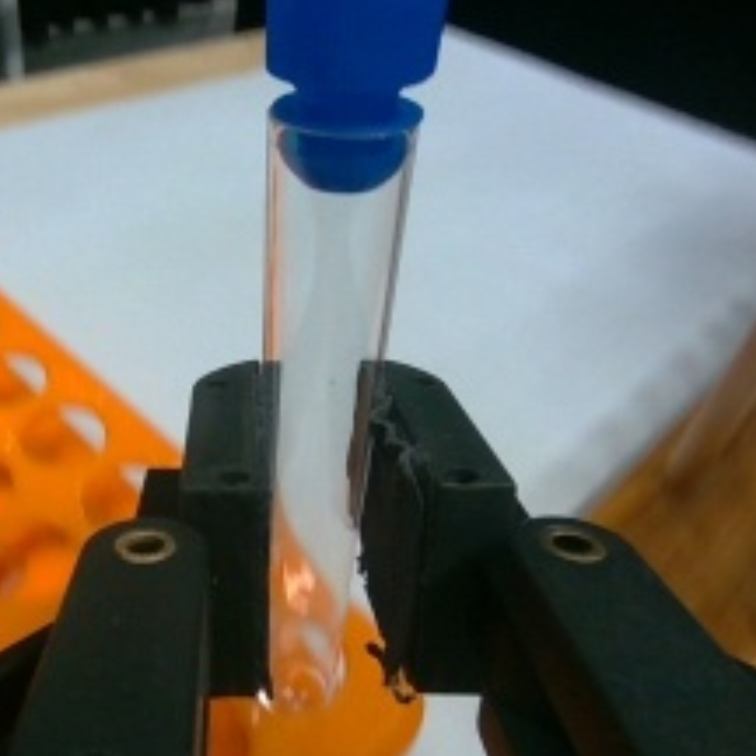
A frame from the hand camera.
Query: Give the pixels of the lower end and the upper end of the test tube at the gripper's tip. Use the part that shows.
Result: (x=300, y=710) and (x=344, y=97)
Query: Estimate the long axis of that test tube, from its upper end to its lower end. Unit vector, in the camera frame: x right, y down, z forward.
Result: x=-0.10, y=0.86, z=0.51
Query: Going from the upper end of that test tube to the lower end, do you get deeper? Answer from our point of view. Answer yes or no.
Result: Yes
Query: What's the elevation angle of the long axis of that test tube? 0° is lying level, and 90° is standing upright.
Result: 79°
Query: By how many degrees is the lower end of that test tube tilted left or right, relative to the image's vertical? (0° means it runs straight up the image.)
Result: Left by 4°
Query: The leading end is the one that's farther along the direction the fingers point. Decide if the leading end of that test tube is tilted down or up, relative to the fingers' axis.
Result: Down
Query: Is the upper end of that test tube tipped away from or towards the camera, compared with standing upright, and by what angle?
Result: Away from the camera by 8°
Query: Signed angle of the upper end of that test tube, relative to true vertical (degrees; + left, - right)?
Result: 7
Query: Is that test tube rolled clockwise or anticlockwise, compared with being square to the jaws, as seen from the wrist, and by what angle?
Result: 0°
